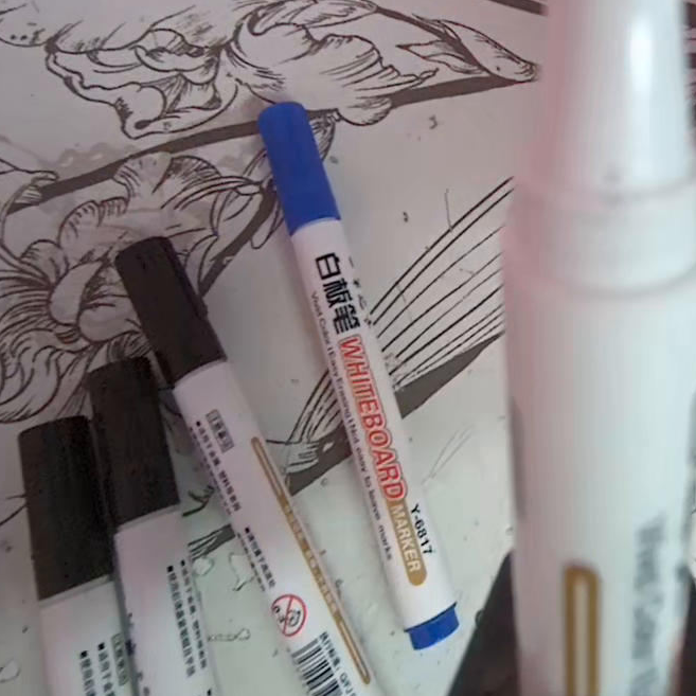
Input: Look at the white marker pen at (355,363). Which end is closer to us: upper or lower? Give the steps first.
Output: Ends: lower (437,642); upper (278,104)
Axis, upper to lower (right, down, forward): x=0.31, y=0.94, z=-0.15
Result: Lower.
